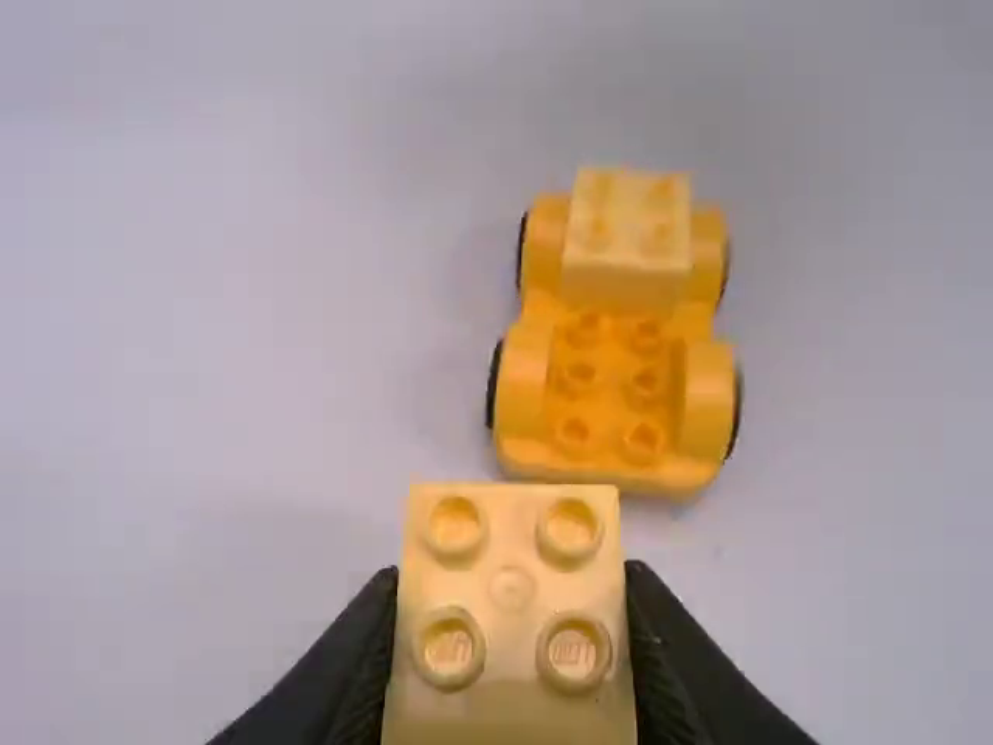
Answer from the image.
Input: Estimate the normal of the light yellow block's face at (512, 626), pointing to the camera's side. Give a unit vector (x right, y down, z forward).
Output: (-0.05, -0.48, -0.88)
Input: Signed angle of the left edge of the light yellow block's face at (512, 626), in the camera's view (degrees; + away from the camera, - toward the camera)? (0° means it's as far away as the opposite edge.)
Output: 2
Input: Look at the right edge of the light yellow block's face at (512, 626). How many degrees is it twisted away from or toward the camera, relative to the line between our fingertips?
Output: 2° toward
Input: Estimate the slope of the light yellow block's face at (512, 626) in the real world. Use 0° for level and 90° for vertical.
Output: 4°
